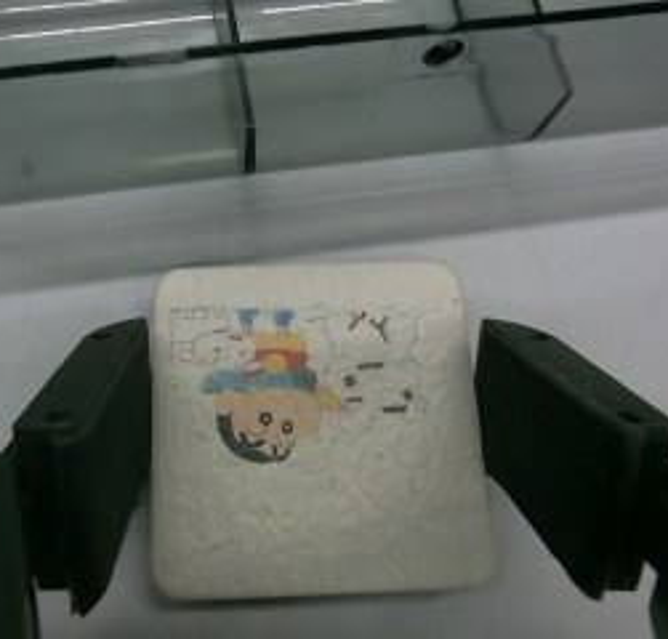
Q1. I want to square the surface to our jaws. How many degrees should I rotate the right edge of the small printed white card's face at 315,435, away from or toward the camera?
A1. Turn it toward the camera by 1°.

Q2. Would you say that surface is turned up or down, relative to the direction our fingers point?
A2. Up.

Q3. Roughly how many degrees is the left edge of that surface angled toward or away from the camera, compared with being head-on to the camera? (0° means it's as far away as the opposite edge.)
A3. Toward the camera by 6°.

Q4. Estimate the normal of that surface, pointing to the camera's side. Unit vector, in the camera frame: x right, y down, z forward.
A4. [0.13, -0.25, -0.96]

